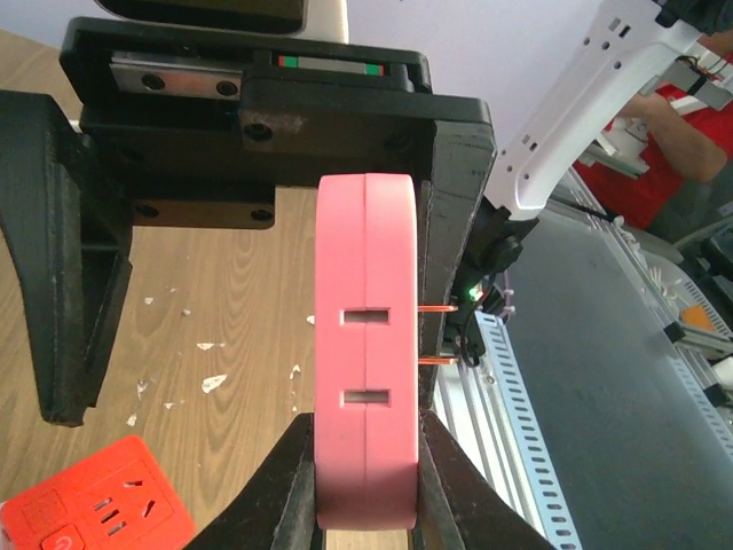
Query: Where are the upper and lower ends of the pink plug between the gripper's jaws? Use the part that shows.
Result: (365, 173) and (368, 530)
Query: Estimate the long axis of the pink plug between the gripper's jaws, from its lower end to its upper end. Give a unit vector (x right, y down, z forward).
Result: [-0.01, -1.00, 0.09]
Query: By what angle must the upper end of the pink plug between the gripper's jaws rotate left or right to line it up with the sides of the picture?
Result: 0 deg
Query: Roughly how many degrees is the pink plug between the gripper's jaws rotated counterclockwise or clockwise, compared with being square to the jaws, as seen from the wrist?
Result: 0 deg
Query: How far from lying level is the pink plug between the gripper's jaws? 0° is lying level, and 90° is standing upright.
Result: 36 deg
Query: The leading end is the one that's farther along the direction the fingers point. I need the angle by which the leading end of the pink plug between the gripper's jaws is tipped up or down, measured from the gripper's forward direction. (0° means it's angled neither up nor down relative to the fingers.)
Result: 60 deg up
